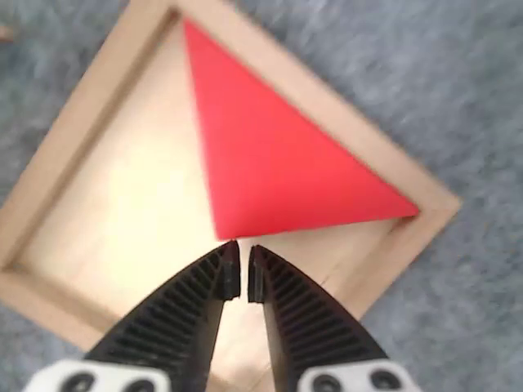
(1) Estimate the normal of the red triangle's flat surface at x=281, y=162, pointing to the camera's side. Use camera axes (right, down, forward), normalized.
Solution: x=0.00, y=0.25, z=-0.97
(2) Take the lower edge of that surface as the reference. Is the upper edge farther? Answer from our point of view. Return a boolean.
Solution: false
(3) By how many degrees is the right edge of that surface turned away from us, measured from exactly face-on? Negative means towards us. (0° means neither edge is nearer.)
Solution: 3
